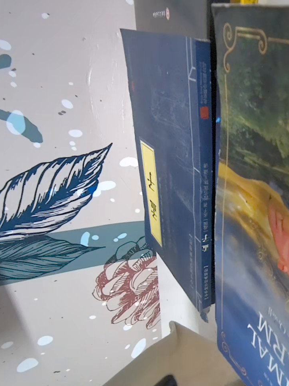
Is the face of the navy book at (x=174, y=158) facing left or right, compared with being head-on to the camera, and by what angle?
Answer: left by 70°
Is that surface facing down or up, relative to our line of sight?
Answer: down
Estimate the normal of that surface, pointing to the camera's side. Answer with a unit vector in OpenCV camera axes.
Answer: [-0.95, 0.17, -0.24]
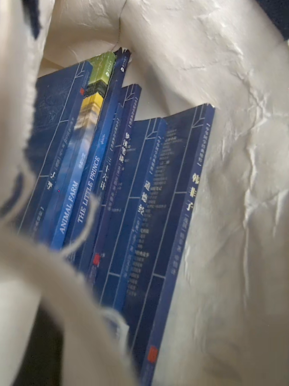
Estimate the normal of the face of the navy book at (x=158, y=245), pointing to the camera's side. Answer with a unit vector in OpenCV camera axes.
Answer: [-0.38, -0.39, -0.84]
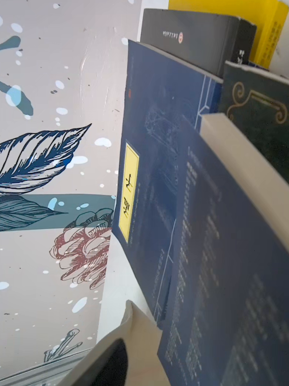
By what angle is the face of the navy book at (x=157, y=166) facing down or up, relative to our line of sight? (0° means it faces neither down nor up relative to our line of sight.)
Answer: down by 2°
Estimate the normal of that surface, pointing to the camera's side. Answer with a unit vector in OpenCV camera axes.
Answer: [-0.93, 0.06, -0.37]
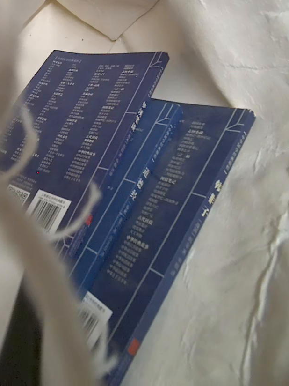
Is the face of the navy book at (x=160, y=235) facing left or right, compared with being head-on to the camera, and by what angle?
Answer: left by 20°
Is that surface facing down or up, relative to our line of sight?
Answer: up
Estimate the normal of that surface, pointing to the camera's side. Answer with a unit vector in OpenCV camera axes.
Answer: [-0.34, -0.57, -0.75]
